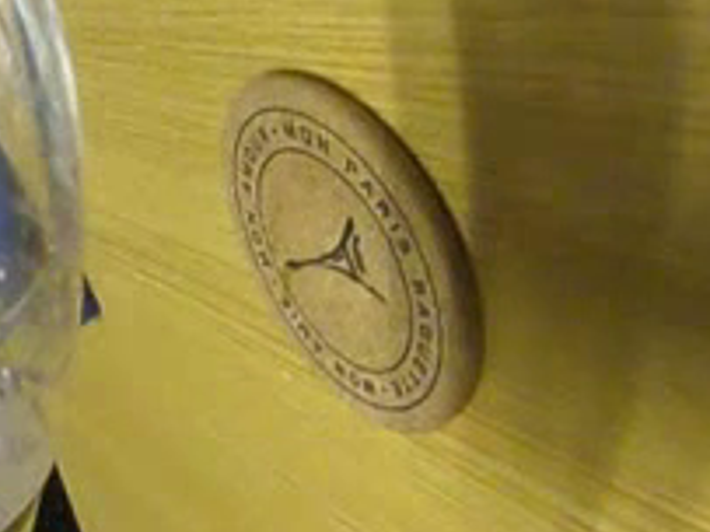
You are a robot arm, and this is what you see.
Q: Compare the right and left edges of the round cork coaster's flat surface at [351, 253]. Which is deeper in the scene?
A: left
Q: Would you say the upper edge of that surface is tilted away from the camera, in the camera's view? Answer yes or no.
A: no
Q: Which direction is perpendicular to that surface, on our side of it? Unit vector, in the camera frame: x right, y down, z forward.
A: [-0.79, 0.40, -0.48]
